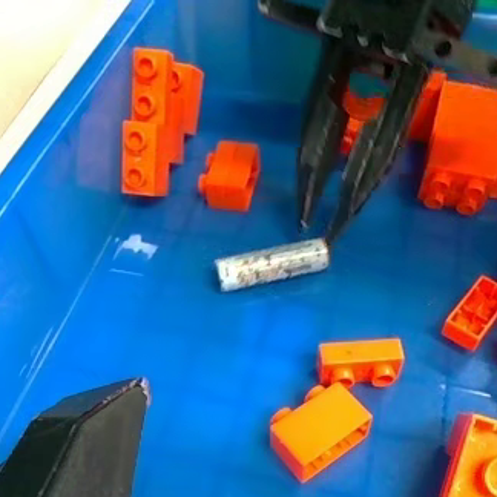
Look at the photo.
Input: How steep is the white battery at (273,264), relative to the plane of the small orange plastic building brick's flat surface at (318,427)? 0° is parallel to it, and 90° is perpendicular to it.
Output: 1 deg
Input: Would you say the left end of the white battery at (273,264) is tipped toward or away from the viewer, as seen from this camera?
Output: toward
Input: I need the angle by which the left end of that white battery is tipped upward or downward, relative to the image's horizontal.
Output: 12 deg down
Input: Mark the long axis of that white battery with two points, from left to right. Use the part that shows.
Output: (218,275) and (328,253)
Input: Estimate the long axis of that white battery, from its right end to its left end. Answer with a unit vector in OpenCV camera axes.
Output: (-0.96, 0.20, -0.19)
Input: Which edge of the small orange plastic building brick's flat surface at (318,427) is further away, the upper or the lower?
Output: upper
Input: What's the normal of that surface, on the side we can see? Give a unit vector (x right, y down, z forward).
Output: (-0.02, -0.69, -0.73)
